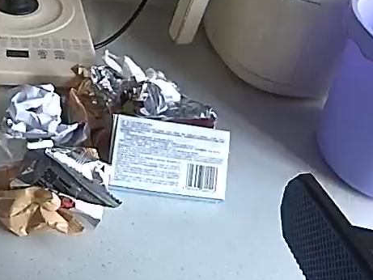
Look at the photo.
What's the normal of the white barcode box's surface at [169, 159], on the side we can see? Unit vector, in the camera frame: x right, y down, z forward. [0.28, -0.26, -0.93]
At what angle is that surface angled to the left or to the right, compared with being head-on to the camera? To the right by 15 degrees
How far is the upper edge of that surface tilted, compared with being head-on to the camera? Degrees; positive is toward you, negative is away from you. -13
